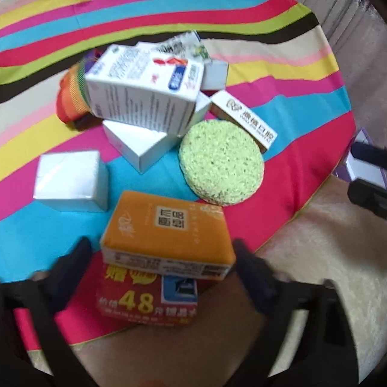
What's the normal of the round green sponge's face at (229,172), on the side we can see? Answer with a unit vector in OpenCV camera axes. x=0.26, y=-0.27, z=-0.93
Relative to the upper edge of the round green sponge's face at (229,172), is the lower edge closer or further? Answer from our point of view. closer
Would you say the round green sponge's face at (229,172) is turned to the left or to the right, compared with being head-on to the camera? to the right
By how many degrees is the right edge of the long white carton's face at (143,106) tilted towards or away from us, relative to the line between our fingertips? 14° towards us
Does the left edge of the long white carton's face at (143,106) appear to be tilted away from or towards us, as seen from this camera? away from us
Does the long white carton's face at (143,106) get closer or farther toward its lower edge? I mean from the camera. farther
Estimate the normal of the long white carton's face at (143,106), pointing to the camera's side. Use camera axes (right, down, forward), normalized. x=-0.18, y=0.93, z=-0.32
